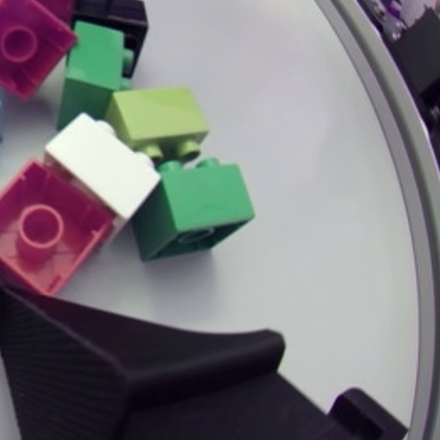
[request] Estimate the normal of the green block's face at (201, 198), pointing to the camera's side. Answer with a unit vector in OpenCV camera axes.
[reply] x=0.51, y=-0.35, z=-0.79
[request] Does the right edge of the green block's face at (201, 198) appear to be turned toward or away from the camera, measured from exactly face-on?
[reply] away
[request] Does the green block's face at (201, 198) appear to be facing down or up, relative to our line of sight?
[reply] up
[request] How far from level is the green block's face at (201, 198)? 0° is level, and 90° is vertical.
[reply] 0 degrees
